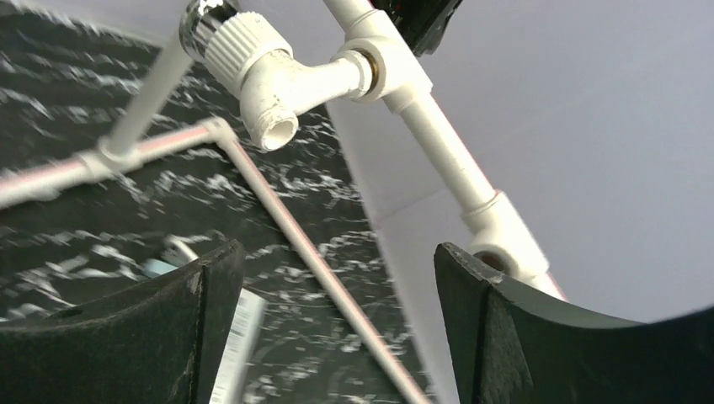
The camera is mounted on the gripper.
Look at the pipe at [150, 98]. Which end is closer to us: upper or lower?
the upper end
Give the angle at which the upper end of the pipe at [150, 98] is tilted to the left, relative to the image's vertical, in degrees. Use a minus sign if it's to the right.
-33
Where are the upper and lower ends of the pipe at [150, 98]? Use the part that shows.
[188, 40] and [111, 158]
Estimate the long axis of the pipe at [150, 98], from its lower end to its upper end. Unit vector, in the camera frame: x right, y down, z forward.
[0.71, -0.42, -0.57]
